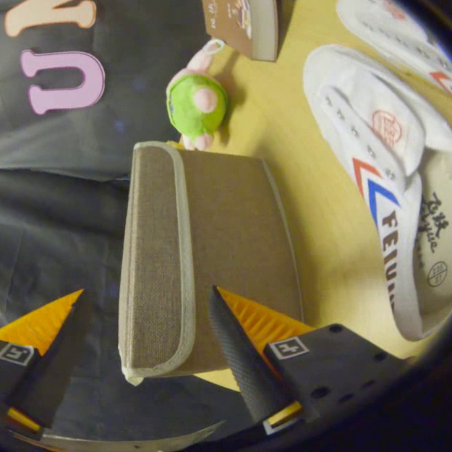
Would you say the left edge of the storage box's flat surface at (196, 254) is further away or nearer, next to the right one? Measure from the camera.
Nearer
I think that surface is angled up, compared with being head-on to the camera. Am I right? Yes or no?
Yes
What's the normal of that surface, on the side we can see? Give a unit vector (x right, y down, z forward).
(0.44, -0.44, -0.78)
